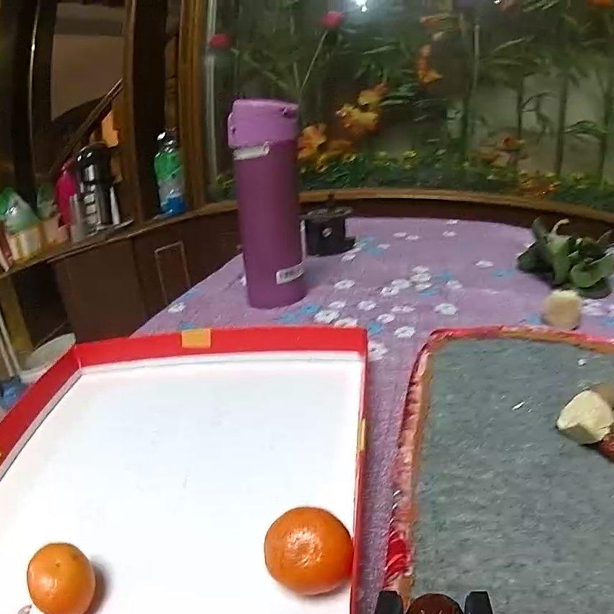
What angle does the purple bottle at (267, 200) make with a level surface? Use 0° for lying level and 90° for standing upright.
90°.

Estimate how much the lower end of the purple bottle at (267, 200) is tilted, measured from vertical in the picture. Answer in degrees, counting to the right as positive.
2

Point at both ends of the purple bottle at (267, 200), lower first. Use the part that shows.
(274, 308) and (267, 95)

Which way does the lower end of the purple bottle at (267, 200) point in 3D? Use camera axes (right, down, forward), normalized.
[0.08, 0.93, 0.36]

